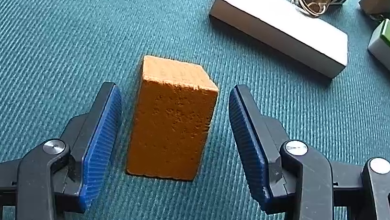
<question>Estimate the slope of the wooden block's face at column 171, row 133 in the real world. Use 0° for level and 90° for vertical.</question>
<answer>48 degrees</answer>
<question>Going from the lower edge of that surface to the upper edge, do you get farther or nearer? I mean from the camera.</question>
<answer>nearer</answer>
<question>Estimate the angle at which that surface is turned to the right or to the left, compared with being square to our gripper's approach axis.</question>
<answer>6 degrees right</answer>
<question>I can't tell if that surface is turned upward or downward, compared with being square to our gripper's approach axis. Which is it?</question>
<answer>up</answer>
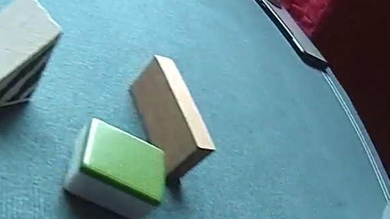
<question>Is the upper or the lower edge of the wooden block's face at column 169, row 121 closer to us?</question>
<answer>lower</answer>
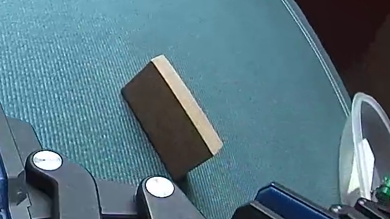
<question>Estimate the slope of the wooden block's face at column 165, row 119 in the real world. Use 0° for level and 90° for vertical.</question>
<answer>84 degrees</answer>
